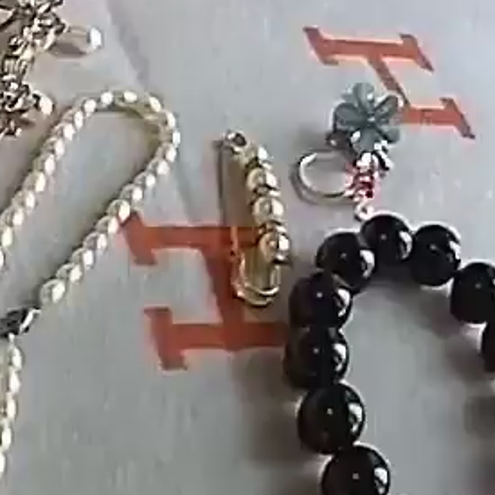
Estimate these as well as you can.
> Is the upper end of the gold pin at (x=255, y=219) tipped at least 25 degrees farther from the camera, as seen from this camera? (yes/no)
Yes.
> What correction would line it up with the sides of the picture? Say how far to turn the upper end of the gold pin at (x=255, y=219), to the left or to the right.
Turn it right by 7 degrees.
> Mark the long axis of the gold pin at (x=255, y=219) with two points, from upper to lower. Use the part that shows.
(x=242, y=130) and (x=265, y=308)
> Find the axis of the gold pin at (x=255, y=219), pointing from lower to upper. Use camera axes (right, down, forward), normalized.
(-0.09, -0.78, 0.62)
